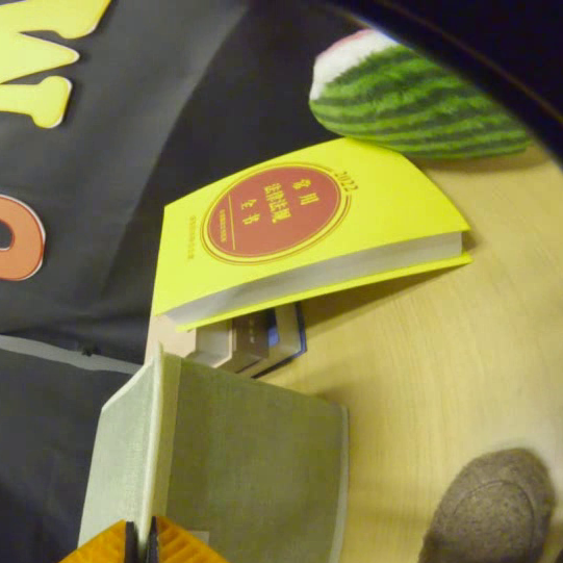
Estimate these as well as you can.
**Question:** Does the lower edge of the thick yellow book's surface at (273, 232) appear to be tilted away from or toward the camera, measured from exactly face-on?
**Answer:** Toward.

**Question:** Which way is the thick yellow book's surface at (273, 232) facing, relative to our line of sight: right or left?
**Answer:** Left.

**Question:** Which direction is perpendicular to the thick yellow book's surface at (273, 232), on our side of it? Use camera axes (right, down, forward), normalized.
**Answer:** x=-0.35, y=-0.56, z=-0.75

